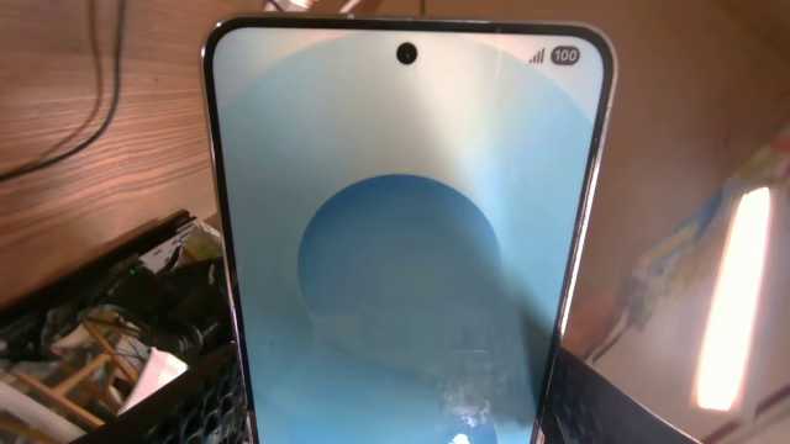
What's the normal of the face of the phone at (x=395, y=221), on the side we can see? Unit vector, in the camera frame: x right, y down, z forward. x=-0.03, y=0.34, z=-0.94
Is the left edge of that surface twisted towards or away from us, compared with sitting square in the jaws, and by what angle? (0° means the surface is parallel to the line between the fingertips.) away by 2°
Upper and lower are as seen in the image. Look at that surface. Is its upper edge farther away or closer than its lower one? closer
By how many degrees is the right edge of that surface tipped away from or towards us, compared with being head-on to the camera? towards by 2°
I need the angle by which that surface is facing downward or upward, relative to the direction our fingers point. up by 6°
